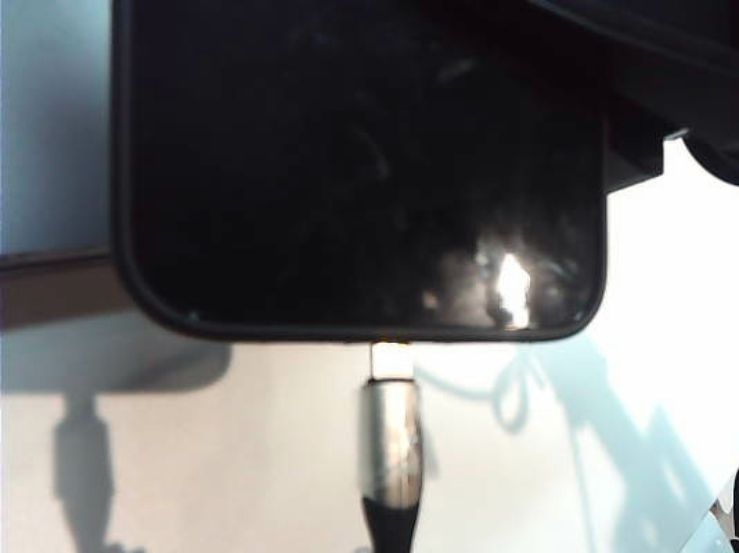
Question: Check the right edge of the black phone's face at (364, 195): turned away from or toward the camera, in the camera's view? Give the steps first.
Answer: Normal (right, down, forward): [0.32, -0.08, -0.94]
Result: away

